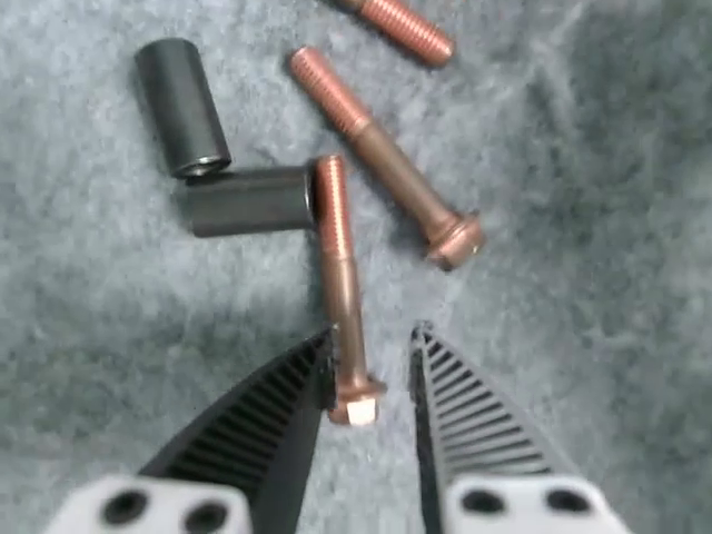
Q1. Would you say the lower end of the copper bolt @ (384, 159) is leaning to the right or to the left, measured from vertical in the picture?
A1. right

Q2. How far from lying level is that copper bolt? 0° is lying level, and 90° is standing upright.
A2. 3°

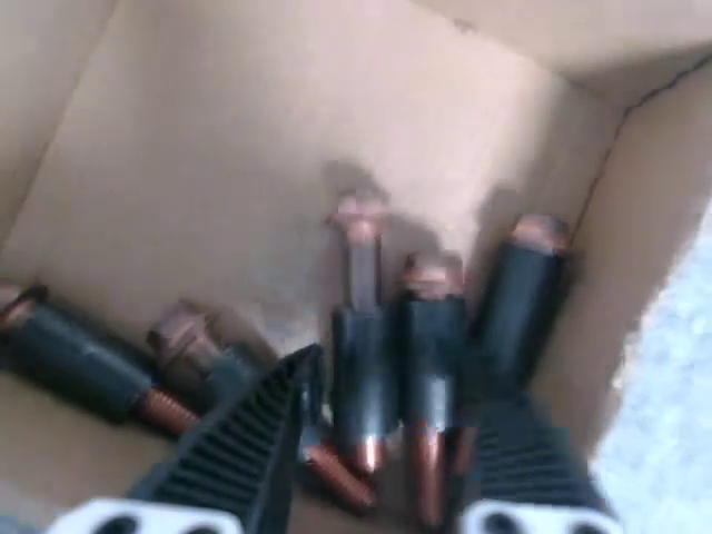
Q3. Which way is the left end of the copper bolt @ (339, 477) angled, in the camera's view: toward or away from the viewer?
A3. toward

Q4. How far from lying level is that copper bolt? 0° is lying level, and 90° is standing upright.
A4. 11°

